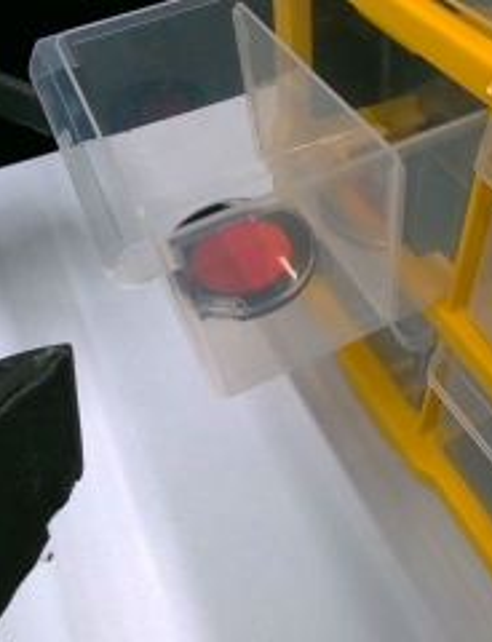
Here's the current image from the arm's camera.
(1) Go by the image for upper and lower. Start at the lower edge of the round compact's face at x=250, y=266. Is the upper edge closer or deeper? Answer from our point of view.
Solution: Closer.
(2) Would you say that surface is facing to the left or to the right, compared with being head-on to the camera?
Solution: Right.
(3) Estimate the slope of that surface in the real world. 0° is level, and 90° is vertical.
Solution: 88°.
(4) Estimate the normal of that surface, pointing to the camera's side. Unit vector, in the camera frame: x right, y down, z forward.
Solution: (0.41, 0.71, -0.58)
